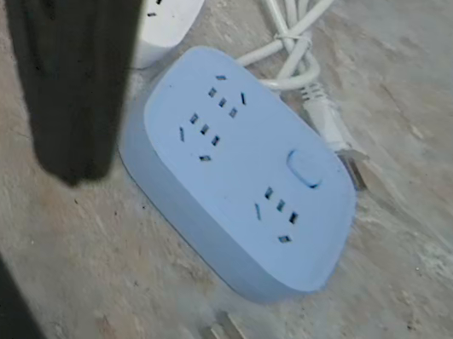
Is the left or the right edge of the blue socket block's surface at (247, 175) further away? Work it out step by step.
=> Normal (right, down, forward): (0.62, -0.38, -0.68)
Result: Right
